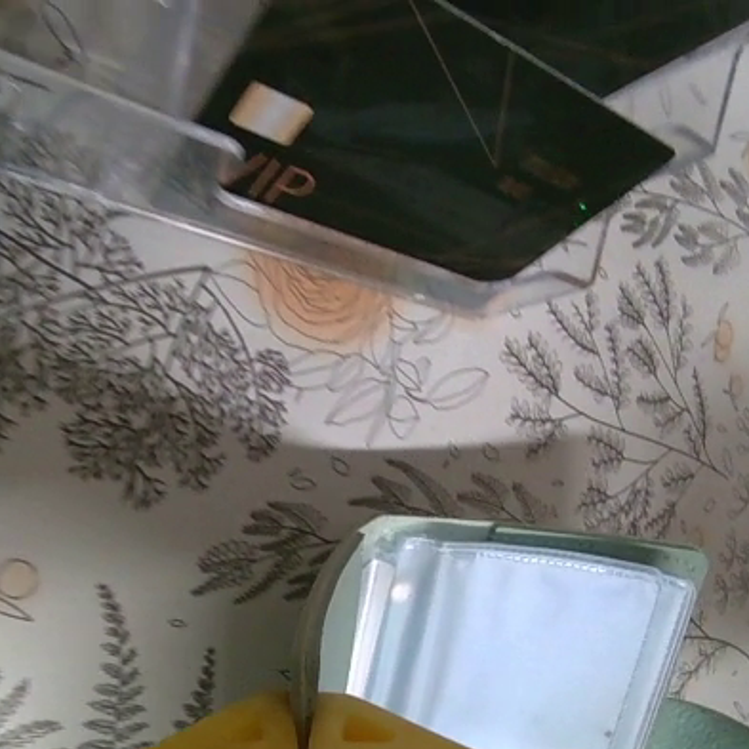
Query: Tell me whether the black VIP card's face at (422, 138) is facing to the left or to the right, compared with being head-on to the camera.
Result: to the right
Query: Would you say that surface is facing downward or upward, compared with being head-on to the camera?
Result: downward
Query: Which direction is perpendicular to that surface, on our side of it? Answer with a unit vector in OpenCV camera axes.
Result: [0.19, 0.85, -0.50]
